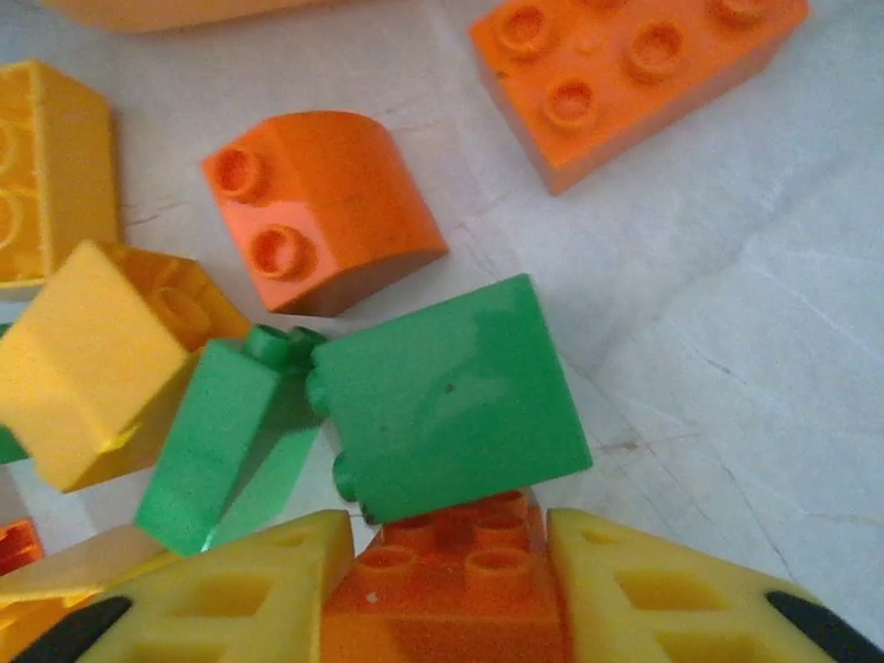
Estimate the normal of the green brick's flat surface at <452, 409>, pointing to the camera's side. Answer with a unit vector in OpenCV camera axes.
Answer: x=-0.20, y=-0.01, z=-0.98
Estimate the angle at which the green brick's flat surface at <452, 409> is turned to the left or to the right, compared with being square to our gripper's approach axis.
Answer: 13° left
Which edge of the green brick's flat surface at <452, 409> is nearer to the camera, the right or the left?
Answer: right
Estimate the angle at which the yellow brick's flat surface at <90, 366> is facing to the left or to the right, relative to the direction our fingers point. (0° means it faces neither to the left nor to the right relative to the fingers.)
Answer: 13° left
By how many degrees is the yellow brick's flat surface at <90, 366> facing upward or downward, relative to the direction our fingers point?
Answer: 26° up
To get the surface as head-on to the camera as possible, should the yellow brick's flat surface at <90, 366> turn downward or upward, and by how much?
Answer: turn it 4° up
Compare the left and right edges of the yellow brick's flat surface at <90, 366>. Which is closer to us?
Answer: right
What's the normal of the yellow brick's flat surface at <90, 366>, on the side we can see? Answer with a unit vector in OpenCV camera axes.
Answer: x=-0.20, y=-0.01, z=-0.98
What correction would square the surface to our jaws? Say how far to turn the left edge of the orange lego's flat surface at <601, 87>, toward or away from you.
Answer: turn it 10° toward me
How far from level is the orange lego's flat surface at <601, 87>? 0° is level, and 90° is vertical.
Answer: 3°
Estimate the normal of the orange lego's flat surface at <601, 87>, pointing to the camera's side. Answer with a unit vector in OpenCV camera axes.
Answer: x=-0.18, y=0.04, z=-0.98
